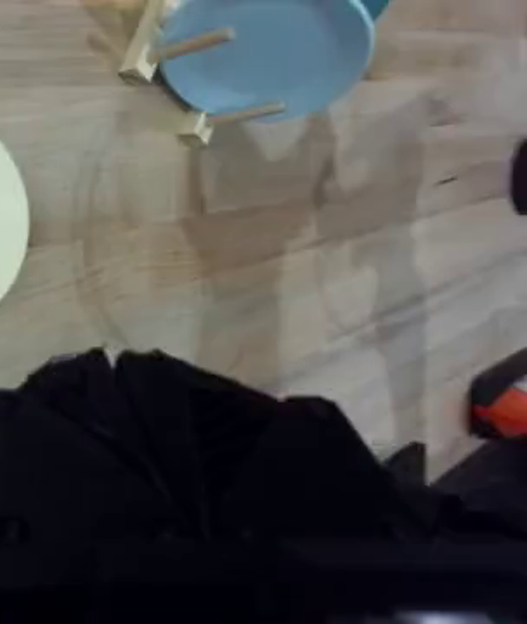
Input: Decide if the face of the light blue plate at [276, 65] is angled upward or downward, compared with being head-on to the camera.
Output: Down.
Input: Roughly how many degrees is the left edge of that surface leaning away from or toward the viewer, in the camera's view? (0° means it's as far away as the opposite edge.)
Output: 7 degrees away.
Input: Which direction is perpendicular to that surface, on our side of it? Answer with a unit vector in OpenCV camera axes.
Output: [-0.15, 0.89, -0.44]
